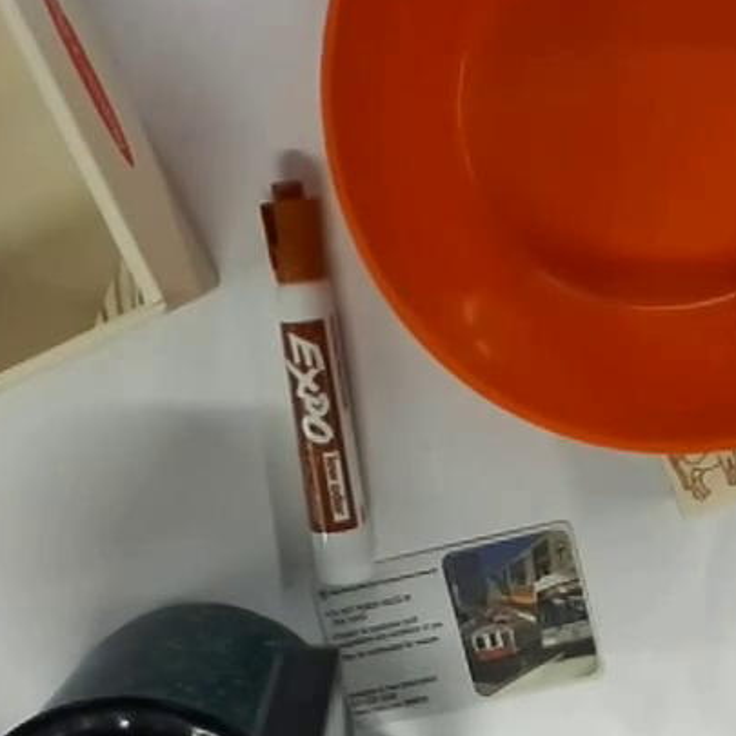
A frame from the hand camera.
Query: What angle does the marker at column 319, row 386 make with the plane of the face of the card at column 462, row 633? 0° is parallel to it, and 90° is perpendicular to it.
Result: 1°
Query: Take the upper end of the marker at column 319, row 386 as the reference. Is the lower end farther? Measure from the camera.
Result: Yes
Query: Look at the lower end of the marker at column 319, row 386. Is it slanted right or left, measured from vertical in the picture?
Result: Right
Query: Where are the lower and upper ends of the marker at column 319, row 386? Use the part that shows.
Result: column 348, row 585 and column 288, row 181
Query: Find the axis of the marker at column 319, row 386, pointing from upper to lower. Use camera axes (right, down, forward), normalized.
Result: x=0.13, y=0.98, z=0.14
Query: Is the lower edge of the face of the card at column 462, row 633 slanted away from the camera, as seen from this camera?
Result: Yes
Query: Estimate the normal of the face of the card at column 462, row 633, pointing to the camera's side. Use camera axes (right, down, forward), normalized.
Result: x=-0.13, y=0.18, z=-0.97
